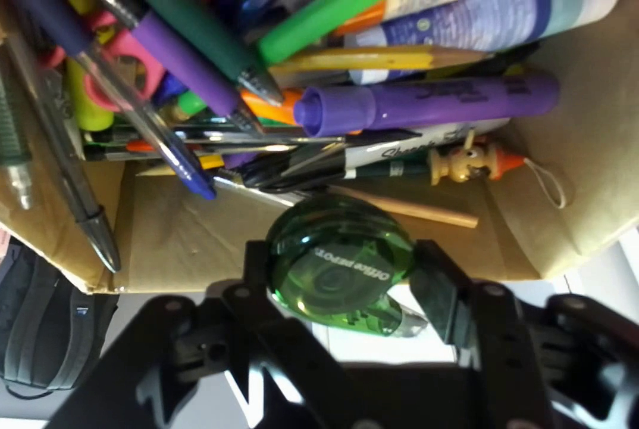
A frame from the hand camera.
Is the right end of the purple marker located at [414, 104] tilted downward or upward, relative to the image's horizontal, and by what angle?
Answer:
up by 4 degrees
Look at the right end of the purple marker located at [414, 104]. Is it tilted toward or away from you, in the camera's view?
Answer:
away
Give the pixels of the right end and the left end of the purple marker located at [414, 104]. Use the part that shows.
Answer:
[559, 93] and [293, 113]
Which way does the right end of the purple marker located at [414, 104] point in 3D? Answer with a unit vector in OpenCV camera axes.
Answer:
(0.90, -0.14, 0.42)
